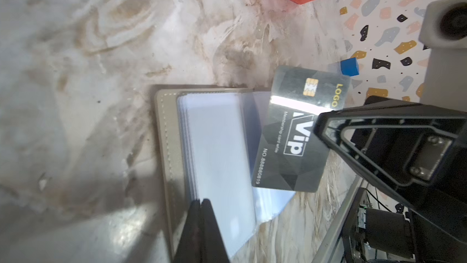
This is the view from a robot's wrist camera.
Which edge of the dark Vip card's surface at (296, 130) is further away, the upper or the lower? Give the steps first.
Normal (right, down, forward): [0.16, 0.33, -0.93]
Result: lower
